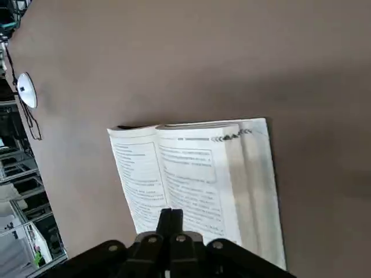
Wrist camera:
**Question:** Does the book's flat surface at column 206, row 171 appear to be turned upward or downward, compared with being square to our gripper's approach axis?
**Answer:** Downward

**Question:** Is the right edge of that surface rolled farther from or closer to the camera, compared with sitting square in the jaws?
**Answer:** Closer to the camera

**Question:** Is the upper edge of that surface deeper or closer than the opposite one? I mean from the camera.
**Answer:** Closer

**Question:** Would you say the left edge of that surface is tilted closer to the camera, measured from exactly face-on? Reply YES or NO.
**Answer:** NO

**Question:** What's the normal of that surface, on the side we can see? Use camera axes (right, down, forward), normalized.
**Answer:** [-0.68, 0.27, -0.68]

